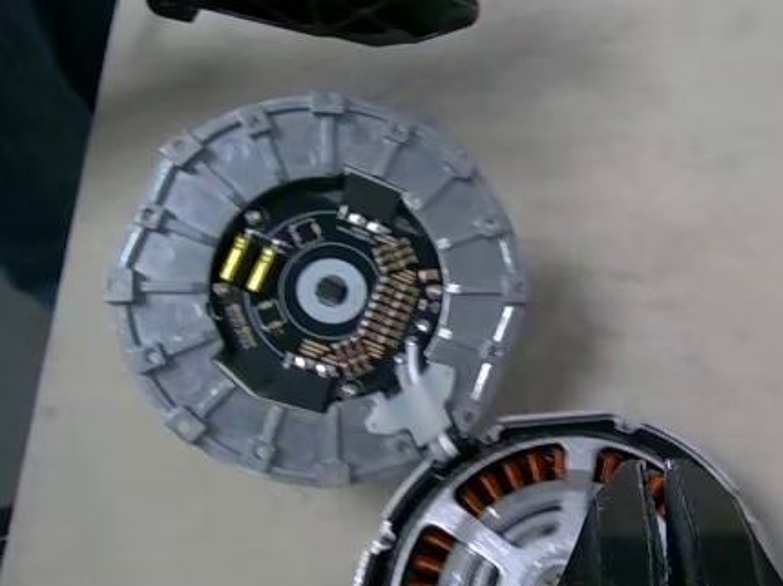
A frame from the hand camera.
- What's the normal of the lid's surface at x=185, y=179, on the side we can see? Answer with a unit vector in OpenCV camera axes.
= x=-0.03, y=-0.20, z=-0.98
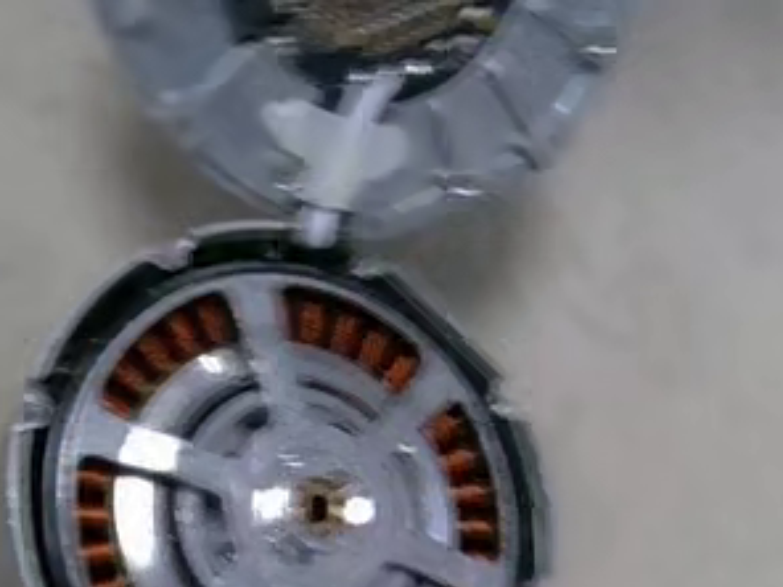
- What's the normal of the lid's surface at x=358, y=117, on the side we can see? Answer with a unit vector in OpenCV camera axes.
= x=0.46, y=-0.10, z=-0.88
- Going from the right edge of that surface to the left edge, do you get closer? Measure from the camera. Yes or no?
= yes
